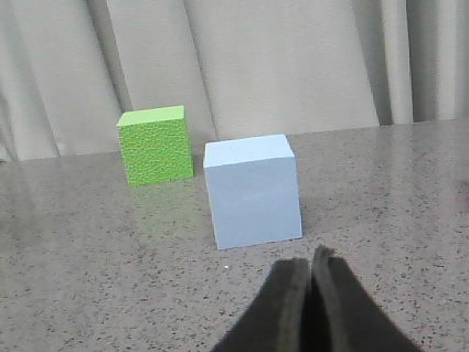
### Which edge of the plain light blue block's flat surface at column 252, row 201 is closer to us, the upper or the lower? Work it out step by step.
Normal (right, down, forward): x=0.03, y=0.31, z=-0.95
Result: The upper edge.

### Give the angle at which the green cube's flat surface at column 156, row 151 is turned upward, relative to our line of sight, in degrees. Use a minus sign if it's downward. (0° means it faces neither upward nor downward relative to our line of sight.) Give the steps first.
Normal (right, down, forward): x=0.11, y=0.33, z=-0.94
Result: -17

